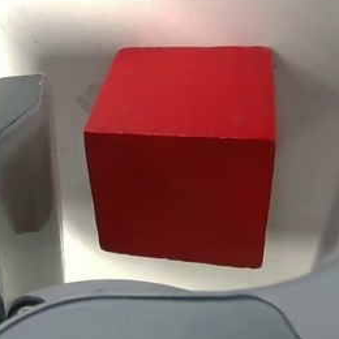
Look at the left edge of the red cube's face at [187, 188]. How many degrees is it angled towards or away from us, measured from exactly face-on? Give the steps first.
Normal (right, down, forward): (-0.13, 0.59, -0.80)
Result: away from us by 8 deg

